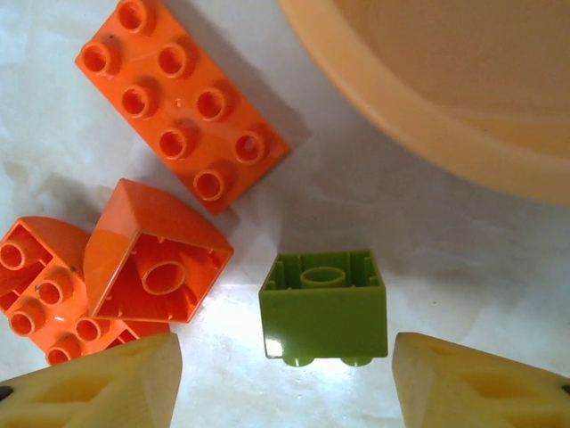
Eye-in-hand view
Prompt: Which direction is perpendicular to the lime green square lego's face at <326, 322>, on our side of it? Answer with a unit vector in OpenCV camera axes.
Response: (-0.12, 0.17, -0.98)

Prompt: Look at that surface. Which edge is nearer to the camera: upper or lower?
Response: Upper

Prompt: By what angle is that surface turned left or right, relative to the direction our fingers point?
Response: Left by 7 degrees

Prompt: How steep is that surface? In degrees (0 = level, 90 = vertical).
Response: 2 degrees

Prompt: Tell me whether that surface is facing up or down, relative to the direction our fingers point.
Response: Up

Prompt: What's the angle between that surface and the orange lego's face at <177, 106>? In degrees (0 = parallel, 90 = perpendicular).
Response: 3 degrees

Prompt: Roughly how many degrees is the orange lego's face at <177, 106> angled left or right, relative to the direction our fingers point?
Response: Left by 7 degrees

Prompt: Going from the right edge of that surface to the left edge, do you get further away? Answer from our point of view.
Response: Yes

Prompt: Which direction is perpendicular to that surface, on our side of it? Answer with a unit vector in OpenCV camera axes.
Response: (-0.12, 0.22, -0.97)

